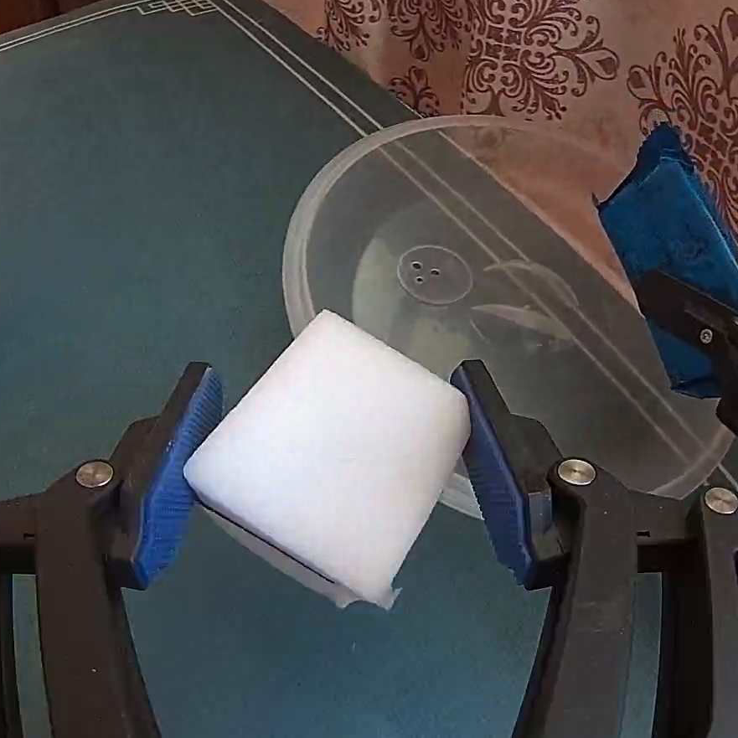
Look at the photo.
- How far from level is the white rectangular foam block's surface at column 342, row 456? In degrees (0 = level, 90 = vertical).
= 6°
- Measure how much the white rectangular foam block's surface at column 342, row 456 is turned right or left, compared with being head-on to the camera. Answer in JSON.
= {"direction": "right", "degrees": 10}
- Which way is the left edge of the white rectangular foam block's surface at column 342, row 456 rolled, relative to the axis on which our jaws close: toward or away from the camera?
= toward
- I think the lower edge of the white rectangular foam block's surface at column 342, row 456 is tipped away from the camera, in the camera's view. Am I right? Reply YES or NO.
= NO
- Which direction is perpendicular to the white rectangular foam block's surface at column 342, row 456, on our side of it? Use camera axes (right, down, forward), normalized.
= x=0.21, y=-0.44, z=-0.87
